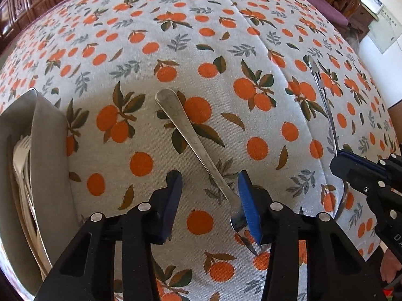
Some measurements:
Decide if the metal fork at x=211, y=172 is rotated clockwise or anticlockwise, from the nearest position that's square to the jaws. Anticlockwise.
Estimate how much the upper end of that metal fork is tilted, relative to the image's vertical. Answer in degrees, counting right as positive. -30
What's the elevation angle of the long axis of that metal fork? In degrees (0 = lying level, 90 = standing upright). 1°.
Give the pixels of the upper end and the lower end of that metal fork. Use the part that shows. x=164, y=88 and x=261, y=252
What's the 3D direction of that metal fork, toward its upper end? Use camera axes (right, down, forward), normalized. [-0.49, -0.85, 0.17]
